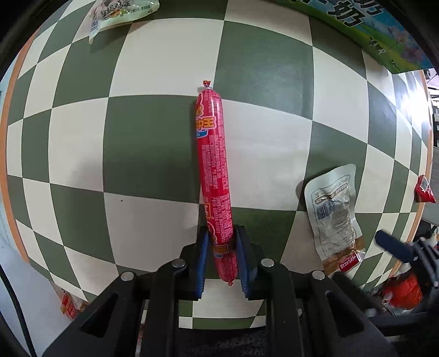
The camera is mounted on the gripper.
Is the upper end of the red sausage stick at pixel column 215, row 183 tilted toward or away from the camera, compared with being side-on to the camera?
toward
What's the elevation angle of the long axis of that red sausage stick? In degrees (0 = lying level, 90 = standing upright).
3°
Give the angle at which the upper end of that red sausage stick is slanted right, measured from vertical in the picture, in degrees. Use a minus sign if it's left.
-6
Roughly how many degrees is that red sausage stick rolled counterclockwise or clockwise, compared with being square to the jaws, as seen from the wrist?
counterclockwise by 6°
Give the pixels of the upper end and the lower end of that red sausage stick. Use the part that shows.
column 205, row 80 and column 226, row 285
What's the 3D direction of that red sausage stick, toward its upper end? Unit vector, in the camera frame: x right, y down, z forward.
[-0.10, -0.98, -0.16]
